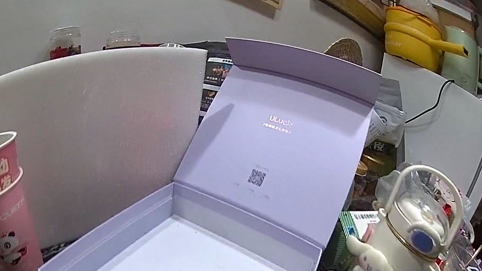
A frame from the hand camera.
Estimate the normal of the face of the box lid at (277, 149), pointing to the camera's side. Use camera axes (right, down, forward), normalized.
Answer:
[-0.24, -0.48, -0.85]
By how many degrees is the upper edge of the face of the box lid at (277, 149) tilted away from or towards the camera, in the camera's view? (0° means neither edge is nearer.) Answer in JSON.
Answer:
{"direction": "away", "degrees": 26}
